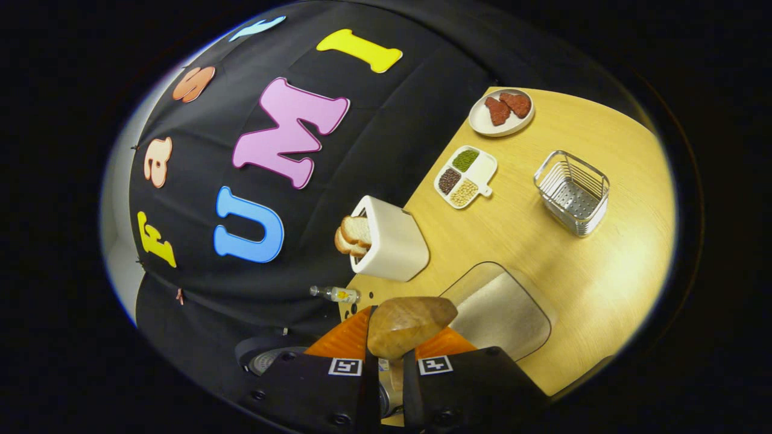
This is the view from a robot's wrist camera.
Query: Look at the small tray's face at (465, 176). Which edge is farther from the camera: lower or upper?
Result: the upper edge
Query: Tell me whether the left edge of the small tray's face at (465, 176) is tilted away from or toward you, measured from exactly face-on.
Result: away from me
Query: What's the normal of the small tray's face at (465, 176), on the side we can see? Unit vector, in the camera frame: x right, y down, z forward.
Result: [-0.82, -0.33, -0.47]
